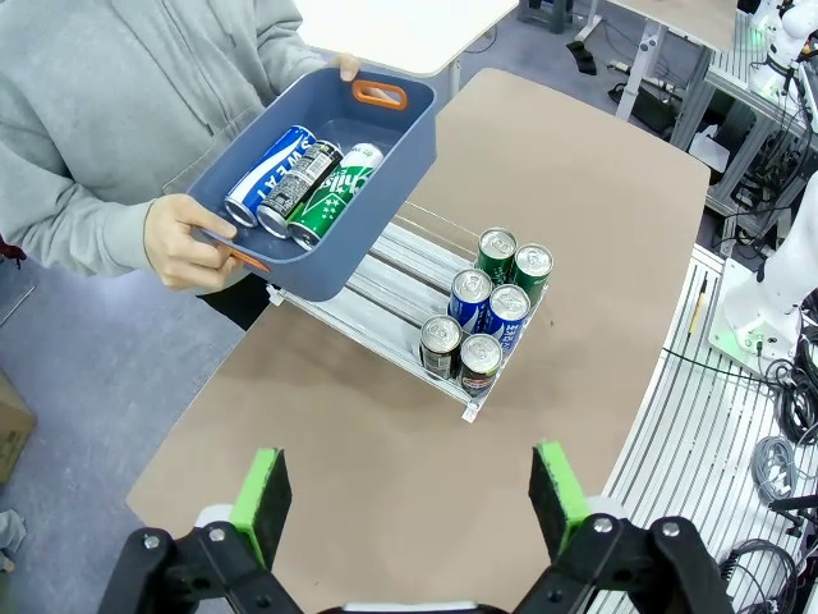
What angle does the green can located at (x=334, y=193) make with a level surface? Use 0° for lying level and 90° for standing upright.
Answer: 5 degrees.
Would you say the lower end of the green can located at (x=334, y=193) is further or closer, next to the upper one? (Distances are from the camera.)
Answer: Closer.
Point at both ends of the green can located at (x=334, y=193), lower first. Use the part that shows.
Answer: (x=295, y=241) and (x=374, y=146)
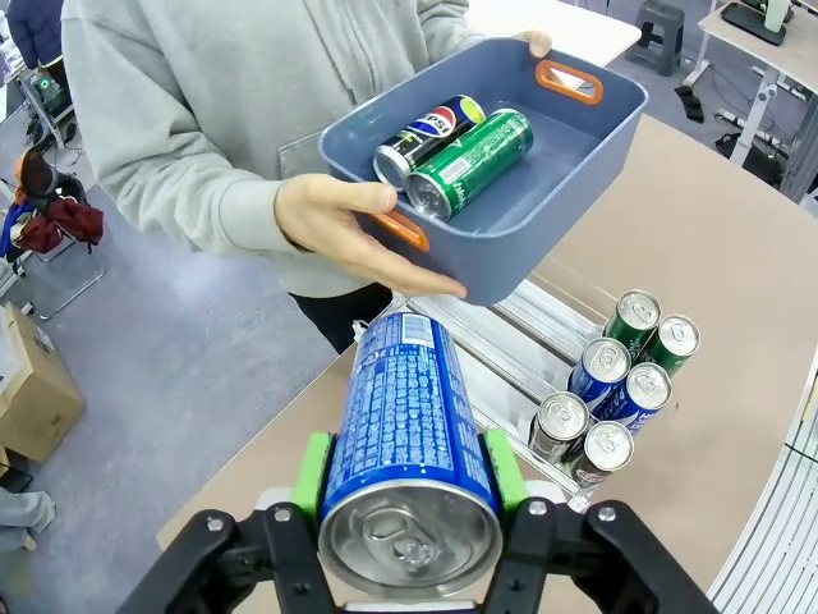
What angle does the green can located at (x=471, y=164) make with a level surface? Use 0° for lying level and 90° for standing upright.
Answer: 0 degrees.
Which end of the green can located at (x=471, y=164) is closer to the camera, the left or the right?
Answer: Left.
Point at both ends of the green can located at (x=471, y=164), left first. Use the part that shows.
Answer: (x=416, y=209) and (x=527, y=120)
